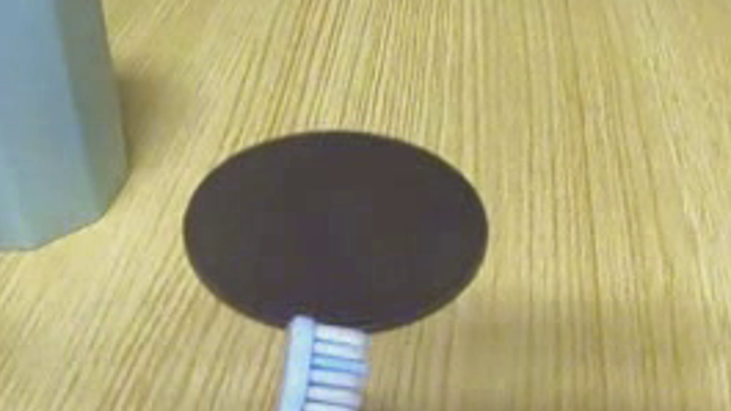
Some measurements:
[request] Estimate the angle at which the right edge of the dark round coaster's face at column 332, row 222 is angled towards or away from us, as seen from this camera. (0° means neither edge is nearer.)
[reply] 0 degrees.
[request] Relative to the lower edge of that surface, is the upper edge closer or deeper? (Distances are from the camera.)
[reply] Deeper.
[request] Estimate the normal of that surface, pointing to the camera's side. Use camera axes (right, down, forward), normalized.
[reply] [0.02, -0.72, -0.69]
